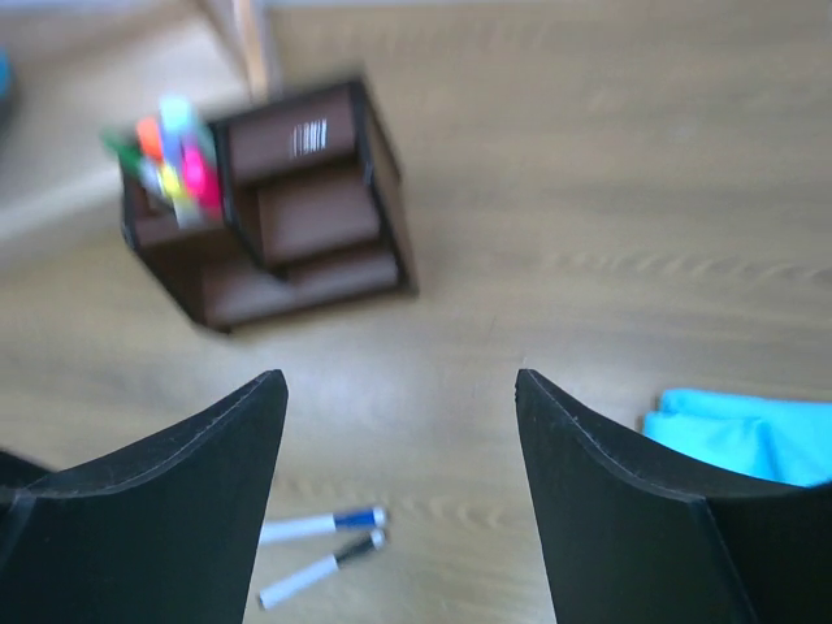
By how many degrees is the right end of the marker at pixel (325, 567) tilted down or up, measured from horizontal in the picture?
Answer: 28 deg up.
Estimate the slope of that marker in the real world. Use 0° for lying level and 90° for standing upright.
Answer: 6 deg.
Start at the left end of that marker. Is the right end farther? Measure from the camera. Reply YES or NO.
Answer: NO
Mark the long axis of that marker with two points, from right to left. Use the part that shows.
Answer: (384, 535) and (260, 602)
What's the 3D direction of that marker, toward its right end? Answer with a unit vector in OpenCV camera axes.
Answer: [0.85, -0.52, -0.12]
